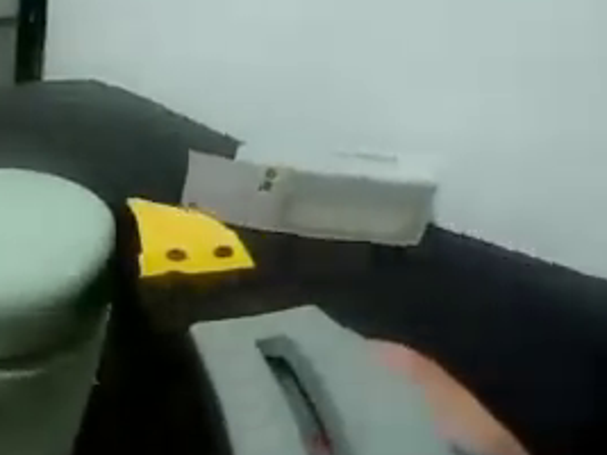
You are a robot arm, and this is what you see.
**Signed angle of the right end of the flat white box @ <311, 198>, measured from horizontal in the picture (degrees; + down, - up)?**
5

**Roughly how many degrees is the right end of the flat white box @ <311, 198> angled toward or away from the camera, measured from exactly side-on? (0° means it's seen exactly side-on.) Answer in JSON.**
{"direction": "away", "degrees": 9}

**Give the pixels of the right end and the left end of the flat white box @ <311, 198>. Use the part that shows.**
<436, 203> and <184, 183>

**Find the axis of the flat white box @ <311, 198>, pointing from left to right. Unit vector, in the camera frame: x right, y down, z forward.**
(0.98, 0.15, 0.14)

